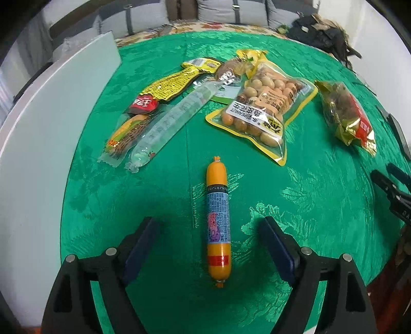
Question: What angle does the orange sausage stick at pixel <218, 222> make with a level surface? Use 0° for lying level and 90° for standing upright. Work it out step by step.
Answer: Ends: lower <220, 287>; upper <215, 156>
Axis, upper to lower (right, down, forward): [0.01, 0.88, -0.47]
Up: [-0.02, -0.48, -0.88]
Result: 1°

